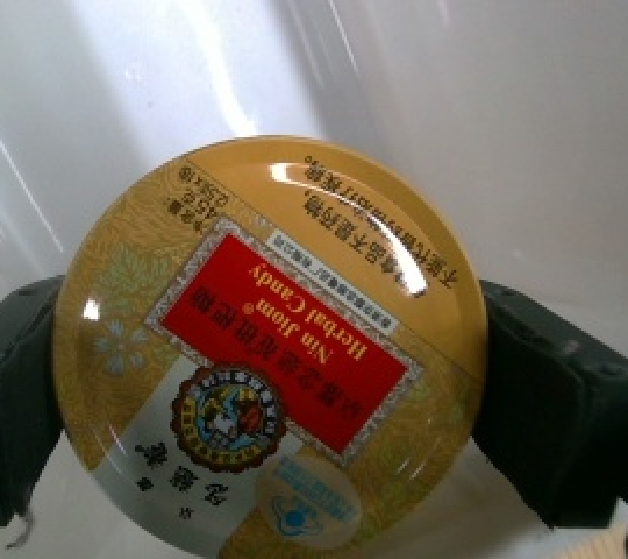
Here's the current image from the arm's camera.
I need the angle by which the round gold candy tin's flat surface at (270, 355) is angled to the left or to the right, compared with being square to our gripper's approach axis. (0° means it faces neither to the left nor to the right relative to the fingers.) 0°
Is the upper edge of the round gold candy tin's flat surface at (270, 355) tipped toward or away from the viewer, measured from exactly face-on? Toward
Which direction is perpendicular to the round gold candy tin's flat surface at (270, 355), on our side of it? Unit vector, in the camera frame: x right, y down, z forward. [0.19, 0.12, -0.97]
